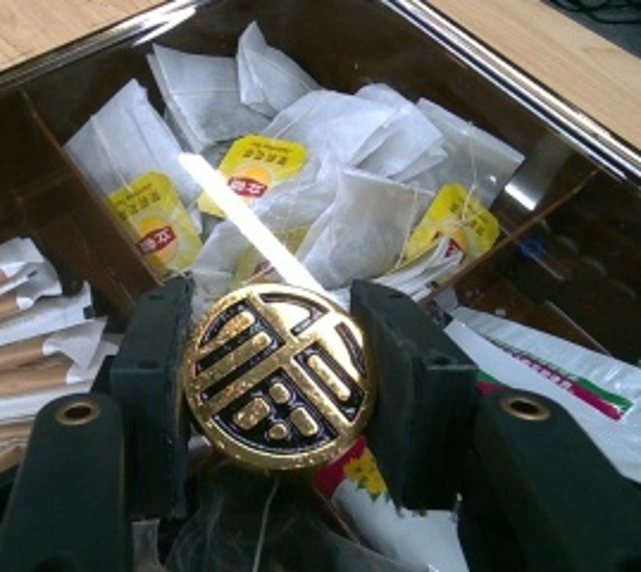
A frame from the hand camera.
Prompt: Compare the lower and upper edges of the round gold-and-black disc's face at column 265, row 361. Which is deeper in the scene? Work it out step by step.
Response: Normal (right, down, forward): (0.15, -0.34, -0.93)
Result: The upper edge.

